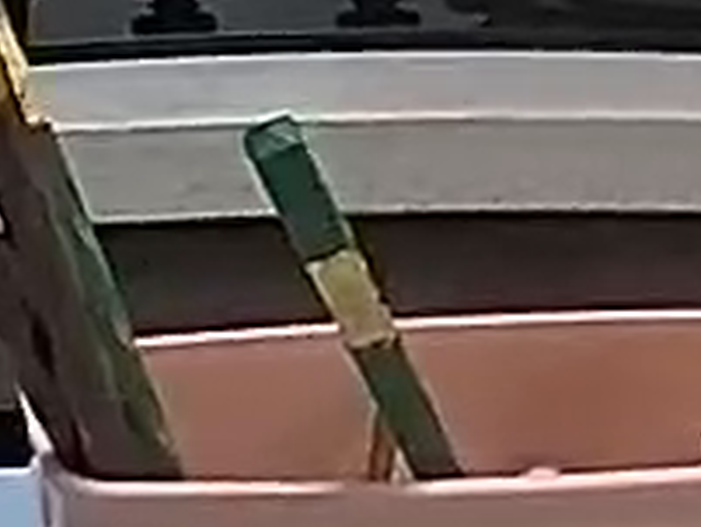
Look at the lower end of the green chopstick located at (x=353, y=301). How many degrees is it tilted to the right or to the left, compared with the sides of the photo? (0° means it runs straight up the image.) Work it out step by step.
Ends: lower (x=438, y=483); upper (x=264, y=122)
Result: 26 deg right
